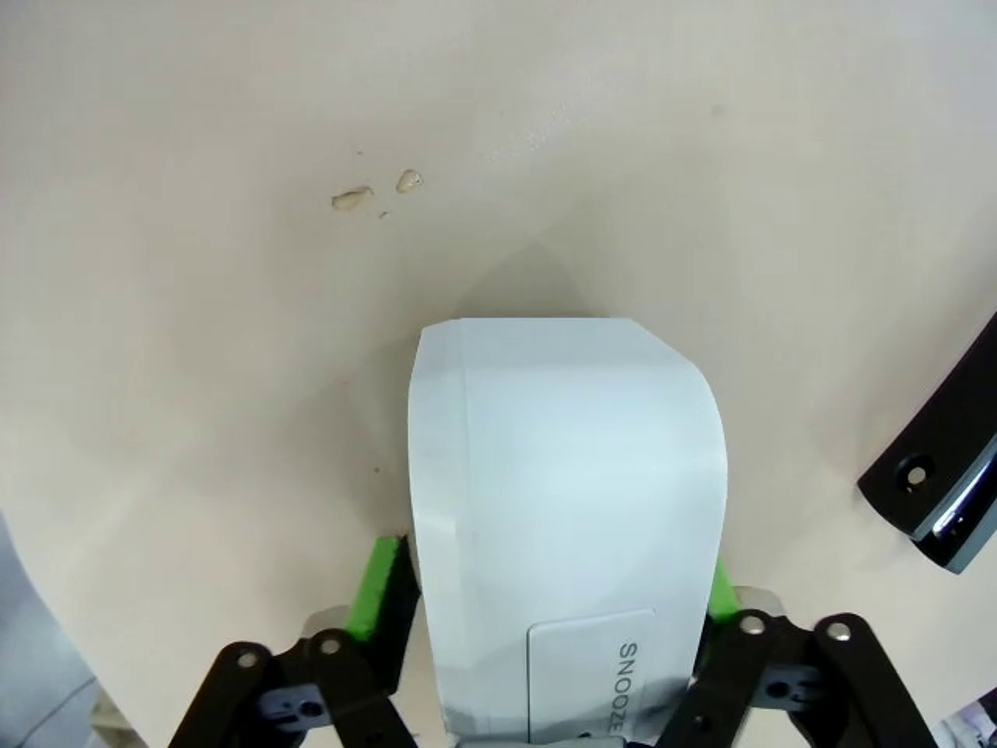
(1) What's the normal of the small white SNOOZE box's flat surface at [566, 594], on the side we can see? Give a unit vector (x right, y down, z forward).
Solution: (0.11, 0.22, -0.97)
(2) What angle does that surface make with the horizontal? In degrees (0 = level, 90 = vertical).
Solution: 6°
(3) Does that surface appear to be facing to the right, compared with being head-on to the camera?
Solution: yes
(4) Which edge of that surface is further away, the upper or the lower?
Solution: the lower edge
